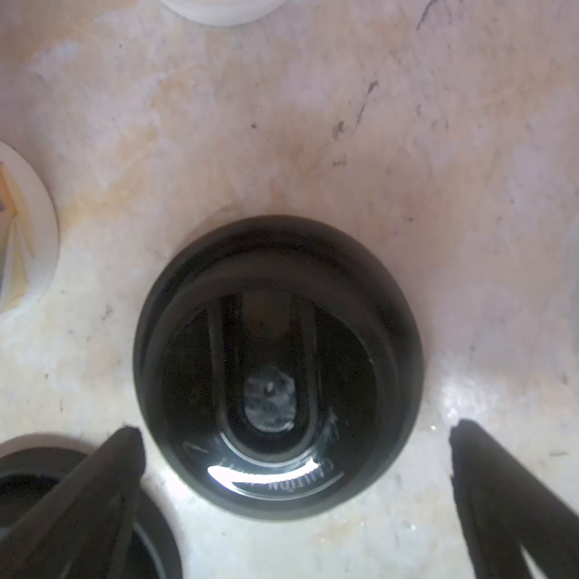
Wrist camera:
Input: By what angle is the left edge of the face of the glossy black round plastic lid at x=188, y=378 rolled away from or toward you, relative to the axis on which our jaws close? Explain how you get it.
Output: Normal (right, down, forward): x=-0.10, y=0.20, z=-0.97
Line between the fingertips: x=1.00, y=0.01, z=-0.01
Result: 5° away
